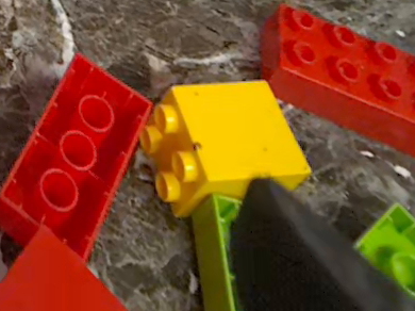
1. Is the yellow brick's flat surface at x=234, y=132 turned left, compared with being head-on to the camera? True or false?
false
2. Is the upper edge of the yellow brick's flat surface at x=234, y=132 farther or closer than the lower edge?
farther
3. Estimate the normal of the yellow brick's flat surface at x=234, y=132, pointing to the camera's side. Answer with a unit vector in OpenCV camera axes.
x=0.39, y=-0.43, z=-0.81
